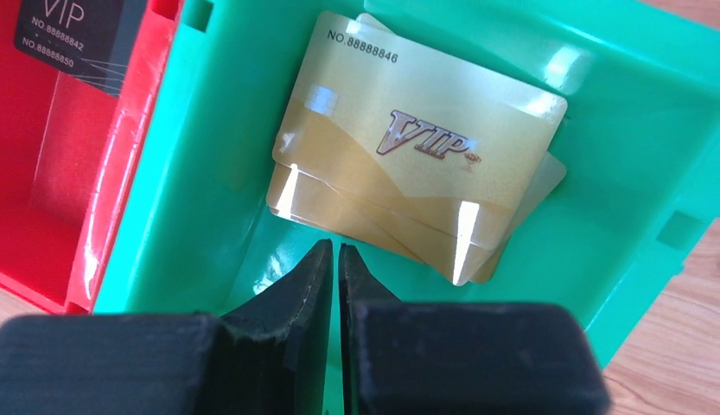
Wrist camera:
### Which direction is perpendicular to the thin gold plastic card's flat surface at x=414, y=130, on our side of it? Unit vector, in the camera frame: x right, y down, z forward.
(-0.16, 0.19, -0.97)

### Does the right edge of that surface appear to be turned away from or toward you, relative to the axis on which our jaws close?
Toward.

